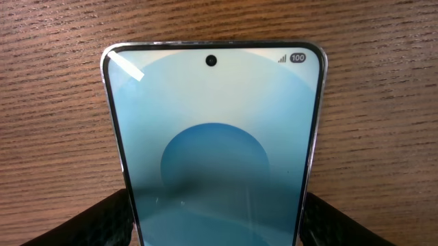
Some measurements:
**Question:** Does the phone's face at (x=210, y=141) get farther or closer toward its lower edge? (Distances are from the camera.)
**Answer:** Farther

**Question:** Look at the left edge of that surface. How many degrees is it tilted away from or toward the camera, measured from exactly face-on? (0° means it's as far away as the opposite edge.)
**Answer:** 3° away

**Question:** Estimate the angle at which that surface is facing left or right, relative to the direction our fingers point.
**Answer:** 1° left

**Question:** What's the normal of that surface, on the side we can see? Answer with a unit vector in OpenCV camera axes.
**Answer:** [-0.02, 0.33, -0.94]

